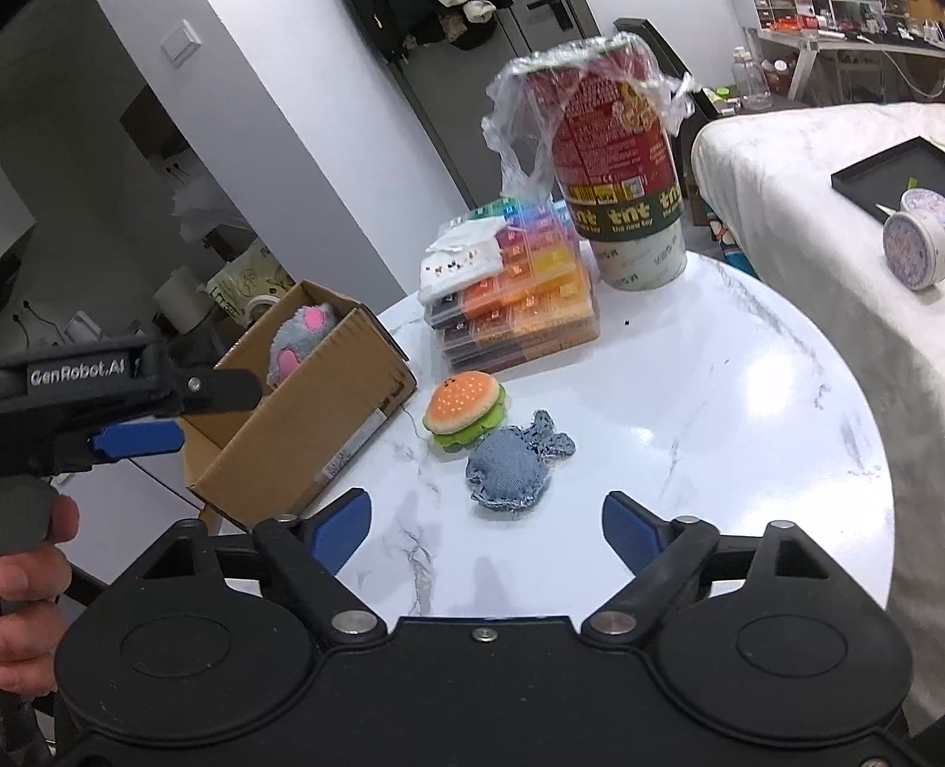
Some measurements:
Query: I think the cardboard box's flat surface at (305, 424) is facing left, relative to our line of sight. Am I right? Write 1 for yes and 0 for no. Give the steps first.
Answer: Normal (right, down, forward): (0.57, 0.25, -0.78)
Result: 0
